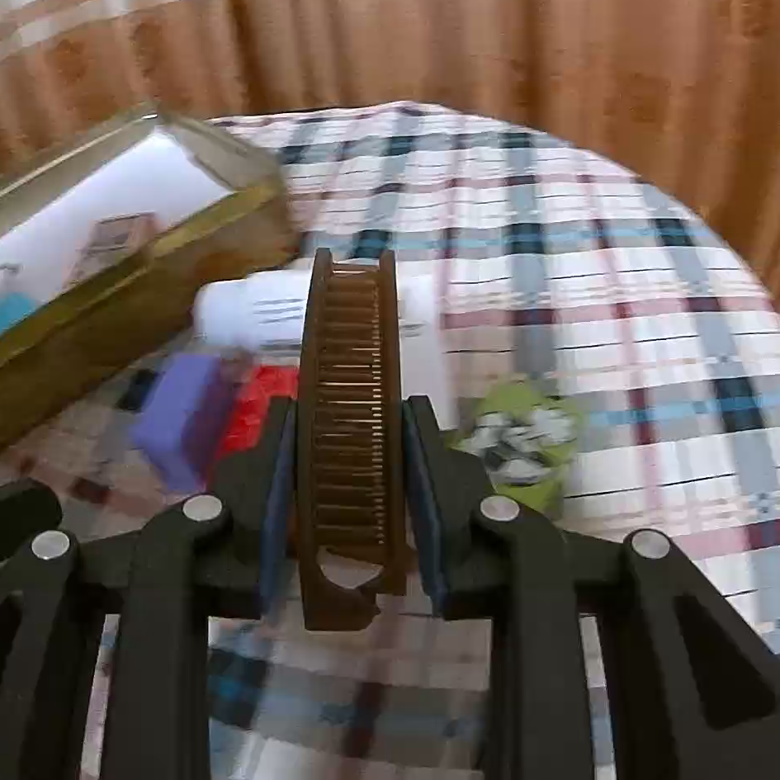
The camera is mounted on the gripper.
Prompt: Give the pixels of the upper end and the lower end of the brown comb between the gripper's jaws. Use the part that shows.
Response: (351, 249) and (349, 630)

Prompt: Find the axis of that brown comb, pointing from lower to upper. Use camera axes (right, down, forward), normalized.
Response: [-0.04, -0.91, 0.40]

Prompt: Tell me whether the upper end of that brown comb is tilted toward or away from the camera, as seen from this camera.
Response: away

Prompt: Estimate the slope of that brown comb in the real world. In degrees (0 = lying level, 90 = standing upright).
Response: 14 degrees

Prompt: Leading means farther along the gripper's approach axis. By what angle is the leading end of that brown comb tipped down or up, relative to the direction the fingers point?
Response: up by 39 degrees

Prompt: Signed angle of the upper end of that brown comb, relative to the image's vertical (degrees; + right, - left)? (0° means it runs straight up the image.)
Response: 0

